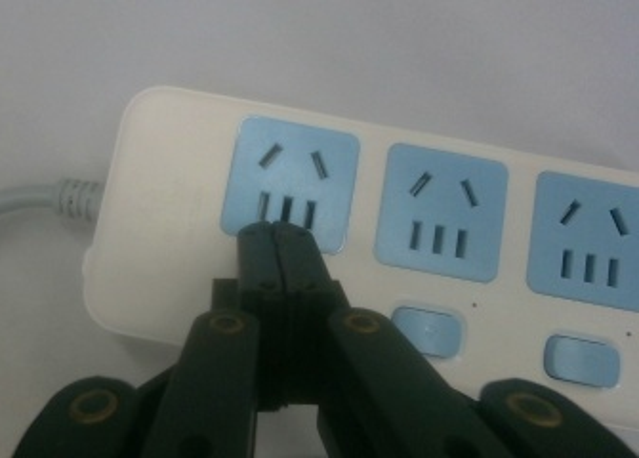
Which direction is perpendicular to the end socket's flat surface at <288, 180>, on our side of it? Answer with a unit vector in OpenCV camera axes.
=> [0.20, -0.11, -0.97]
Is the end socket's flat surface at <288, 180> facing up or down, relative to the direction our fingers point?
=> up
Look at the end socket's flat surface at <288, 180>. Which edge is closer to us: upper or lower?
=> the lower edge
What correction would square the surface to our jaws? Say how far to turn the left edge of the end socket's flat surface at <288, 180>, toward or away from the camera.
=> turn it 1 degree toward the camera
